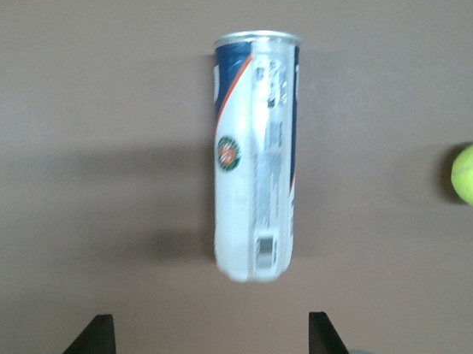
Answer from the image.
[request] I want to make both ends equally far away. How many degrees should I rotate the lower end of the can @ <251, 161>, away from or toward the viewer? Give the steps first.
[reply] Ends: lower <248, 281>; upper <255, 31>
Axis, upper to lower (right, down, forward): [-0.02, 0.99, 0.15]
Result: Turn it 7 deg toward the viewer
